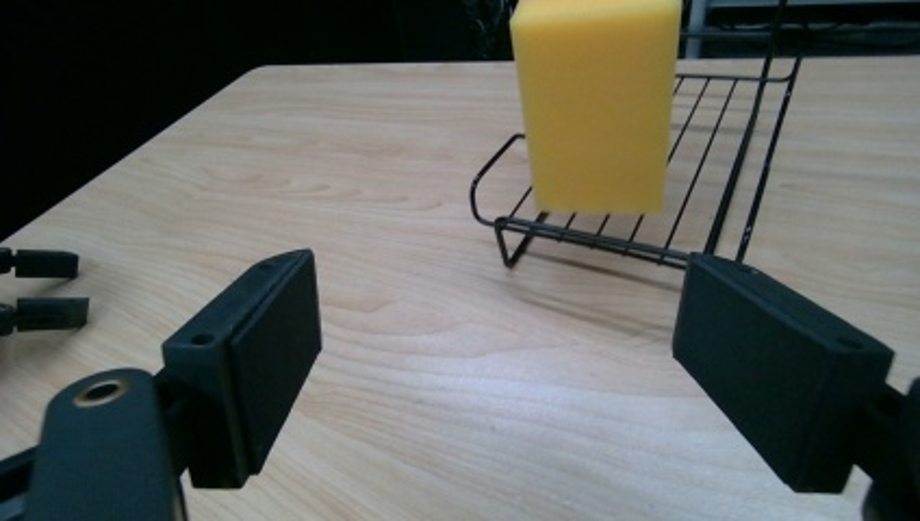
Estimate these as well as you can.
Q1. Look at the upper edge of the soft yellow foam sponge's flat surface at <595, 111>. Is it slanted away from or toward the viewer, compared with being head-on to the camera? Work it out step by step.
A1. Normal (right, down, forward): x=-0.29, y=0.69, z=-0.66
Result: toward

